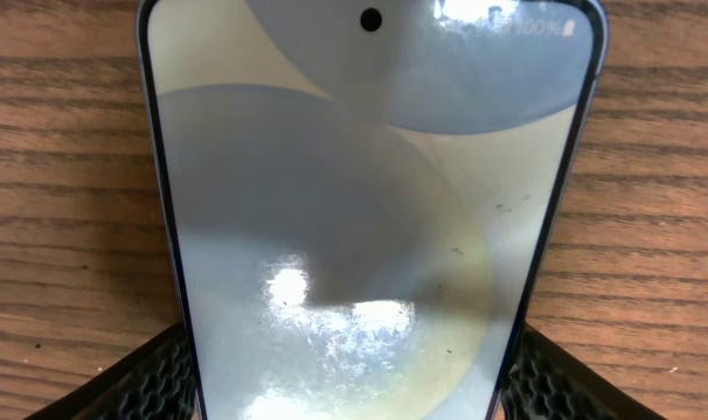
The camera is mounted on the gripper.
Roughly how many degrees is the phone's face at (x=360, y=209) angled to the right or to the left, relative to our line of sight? Right by 1°.
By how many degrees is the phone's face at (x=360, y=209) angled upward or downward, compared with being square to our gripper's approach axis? Up by 1°.
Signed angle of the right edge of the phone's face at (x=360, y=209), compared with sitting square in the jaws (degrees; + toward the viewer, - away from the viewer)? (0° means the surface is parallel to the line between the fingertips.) 2
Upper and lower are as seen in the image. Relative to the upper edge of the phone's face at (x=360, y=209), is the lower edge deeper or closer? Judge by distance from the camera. Deeper.
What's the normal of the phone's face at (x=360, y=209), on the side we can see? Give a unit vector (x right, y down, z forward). x=0.01, y=0.42, z=-0.91
